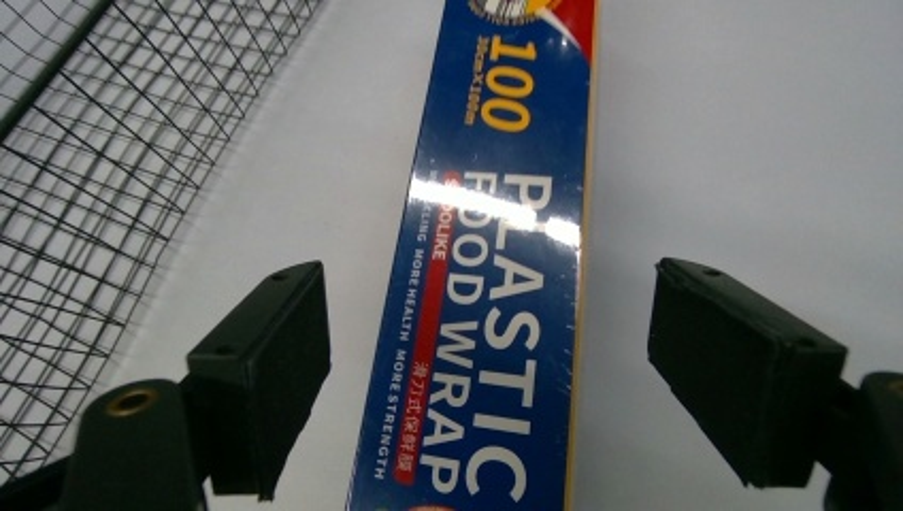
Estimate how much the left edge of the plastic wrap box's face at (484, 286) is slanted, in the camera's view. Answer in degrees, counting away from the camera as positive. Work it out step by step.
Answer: Normal (right, down, forward): [-0.12, -0.35, -0.93]
Result: 3
